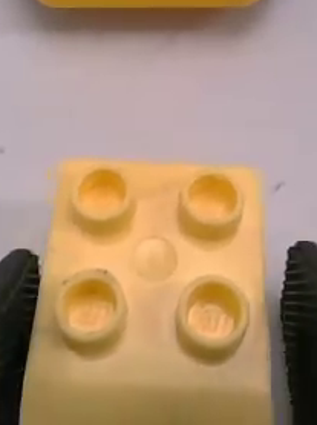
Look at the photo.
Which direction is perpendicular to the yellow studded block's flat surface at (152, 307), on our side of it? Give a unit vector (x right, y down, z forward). (-0.02, -0.40, -0.92)
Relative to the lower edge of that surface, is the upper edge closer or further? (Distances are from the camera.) Further
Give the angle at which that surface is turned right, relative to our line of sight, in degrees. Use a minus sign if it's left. -2
